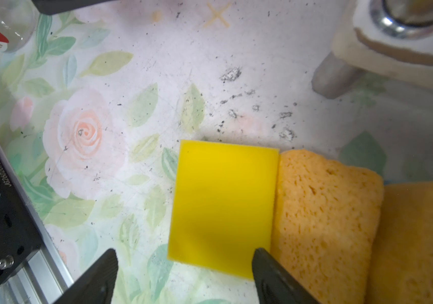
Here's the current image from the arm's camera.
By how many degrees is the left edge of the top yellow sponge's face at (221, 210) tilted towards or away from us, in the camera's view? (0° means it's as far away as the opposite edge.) away by 2 degrees
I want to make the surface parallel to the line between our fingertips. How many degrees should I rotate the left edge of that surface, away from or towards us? turn it towards us by 14 degrees
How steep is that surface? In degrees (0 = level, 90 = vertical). 1 degree
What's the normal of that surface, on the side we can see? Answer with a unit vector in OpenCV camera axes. x=-0.05, y=-0.13, z=-0.99
